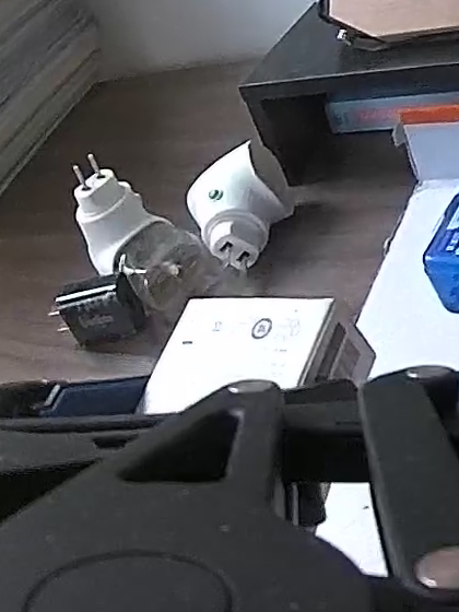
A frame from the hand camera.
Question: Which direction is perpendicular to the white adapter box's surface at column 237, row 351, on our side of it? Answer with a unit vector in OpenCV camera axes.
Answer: (-0.54, -0.62, -0.58)

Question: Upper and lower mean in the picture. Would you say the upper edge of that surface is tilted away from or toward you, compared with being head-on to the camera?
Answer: away

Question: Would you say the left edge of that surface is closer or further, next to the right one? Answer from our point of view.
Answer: further

